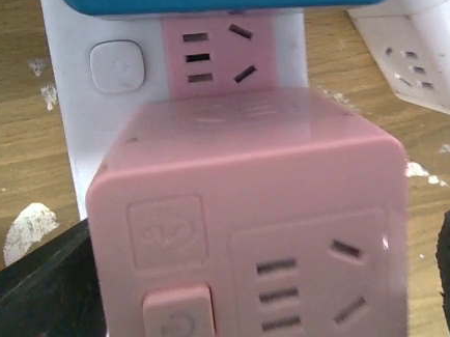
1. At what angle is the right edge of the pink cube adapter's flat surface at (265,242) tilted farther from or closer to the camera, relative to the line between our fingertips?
12 degrees farther.
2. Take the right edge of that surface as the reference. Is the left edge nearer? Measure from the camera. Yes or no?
Yes.
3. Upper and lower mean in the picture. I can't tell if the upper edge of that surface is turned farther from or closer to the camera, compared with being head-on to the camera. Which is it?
Closer.
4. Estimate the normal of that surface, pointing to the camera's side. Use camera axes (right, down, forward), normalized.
[0.09, 0.31, -0.94]
